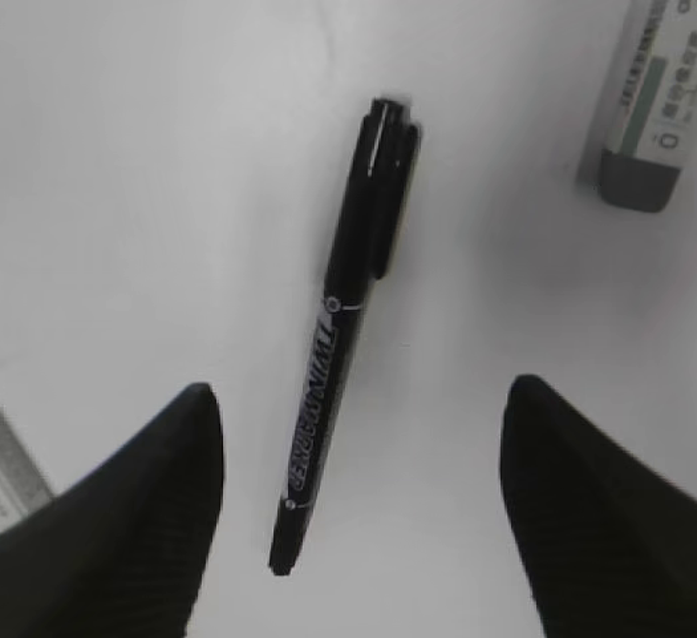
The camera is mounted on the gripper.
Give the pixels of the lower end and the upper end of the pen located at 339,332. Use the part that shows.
278,575 and 396,102
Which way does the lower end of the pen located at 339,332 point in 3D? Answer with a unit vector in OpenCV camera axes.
x=-0.22, y=0.88, z=0.41
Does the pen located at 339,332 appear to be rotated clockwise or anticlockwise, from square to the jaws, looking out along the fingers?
clockwise
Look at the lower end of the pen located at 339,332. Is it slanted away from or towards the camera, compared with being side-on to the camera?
away from the camera
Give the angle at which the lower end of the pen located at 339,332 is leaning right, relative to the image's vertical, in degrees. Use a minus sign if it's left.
-14
